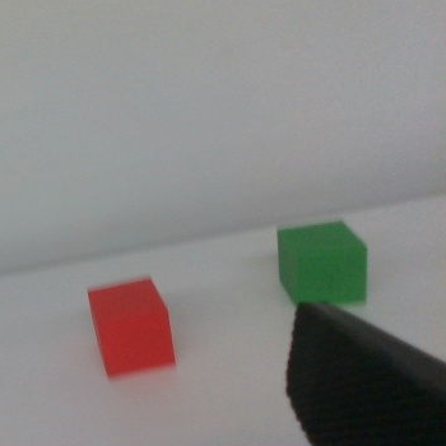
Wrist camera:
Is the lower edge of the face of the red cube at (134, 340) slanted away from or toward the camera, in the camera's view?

away

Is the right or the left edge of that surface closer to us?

left

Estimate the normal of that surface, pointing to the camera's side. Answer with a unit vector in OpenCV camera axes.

[0.32, 0.38, -0.87]

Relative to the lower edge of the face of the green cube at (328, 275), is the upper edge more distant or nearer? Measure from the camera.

nearer

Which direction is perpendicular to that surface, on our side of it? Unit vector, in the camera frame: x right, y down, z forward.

[0.04, 0.39, -0.92]

